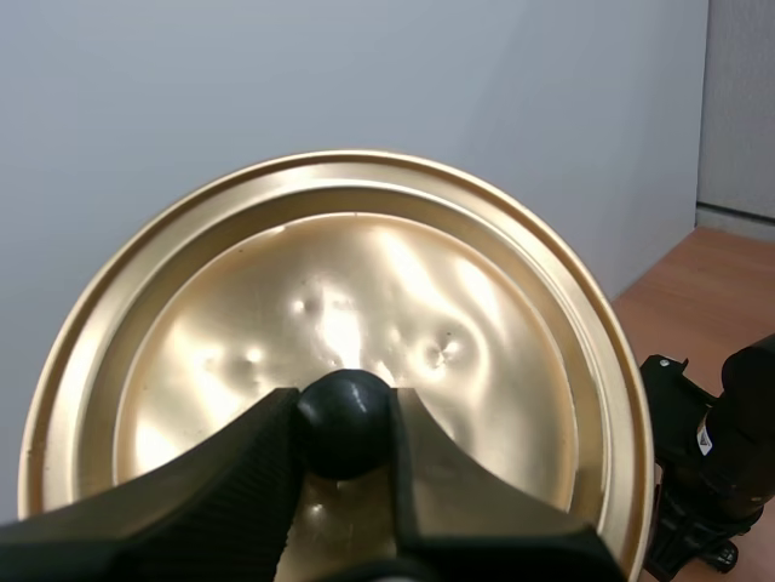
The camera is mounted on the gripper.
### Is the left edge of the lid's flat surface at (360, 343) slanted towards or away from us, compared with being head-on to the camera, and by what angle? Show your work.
Normal (right, down, forward): x=-0.01, y=-0.22, z=-0.98
Result: 4 degrees away

